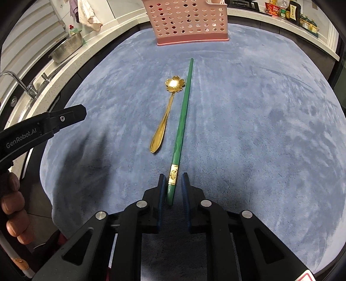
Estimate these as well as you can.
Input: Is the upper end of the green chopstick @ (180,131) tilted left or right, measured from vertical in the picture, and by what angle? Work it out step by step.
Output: Ends: upper (192,58); lower (168,205)
Result: 9° right
